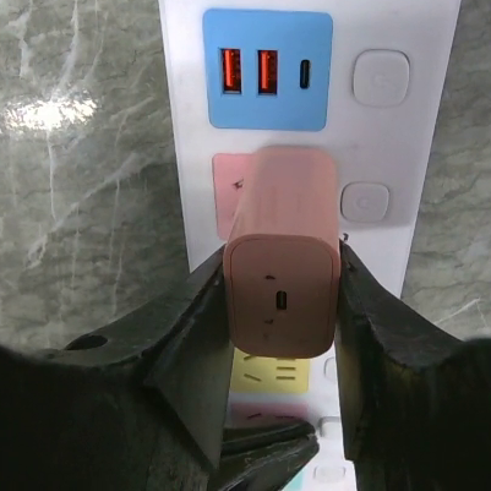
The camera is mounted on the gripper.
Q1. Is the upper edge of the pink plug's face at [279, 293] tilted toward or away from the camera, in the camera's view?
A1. Toward.

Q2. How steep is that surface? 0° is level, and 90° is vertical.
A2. 7°.

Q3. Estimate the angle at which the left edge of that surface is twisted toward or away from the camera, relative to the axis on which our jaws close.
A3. 0°.

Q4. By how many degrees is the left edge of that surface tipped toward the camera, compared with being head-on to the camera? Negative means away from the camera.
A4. -4

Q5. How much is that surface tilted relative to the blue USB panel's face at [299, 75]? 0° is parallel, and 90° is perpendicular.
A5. 6°.

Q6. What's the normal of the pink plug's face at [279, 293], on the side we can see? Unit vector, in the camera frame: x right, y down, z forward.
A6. x=-0.12, y=0.52, z=-0.84

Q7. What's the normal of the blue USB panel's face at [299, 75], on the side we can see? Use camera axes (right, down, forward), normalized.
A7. x=-0.11, y=0.62, z=-0.78

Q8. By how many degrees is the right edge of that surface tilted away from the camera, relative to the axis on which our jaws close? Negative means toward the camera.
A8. 0

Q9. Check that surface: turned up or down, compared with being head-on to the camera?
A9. Down.

